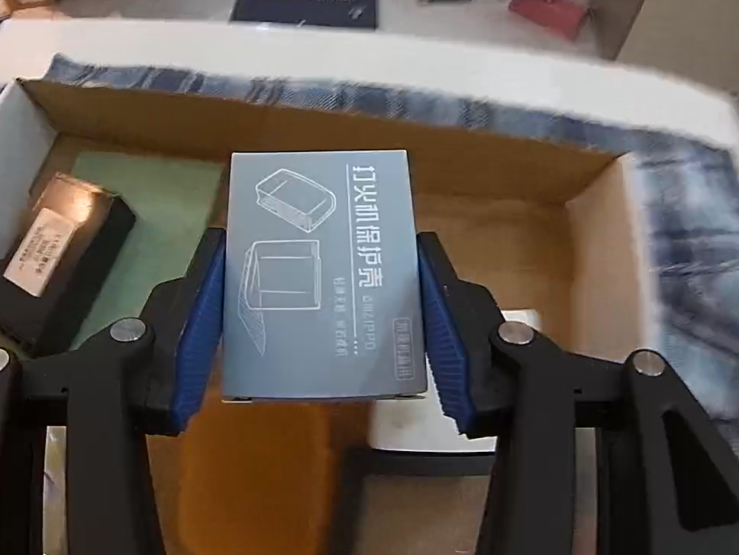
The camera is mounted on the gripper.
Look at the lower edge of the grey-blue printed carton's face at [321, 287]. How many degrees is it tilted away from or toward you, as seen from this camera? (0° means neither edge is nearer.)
Toward by 11°.
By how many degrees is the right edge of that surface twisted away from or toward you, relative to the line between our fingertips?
Toward by 2°.
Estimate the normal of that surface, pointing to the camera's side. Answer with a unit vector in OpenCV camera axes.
(0.07, -0.22, -0.97)
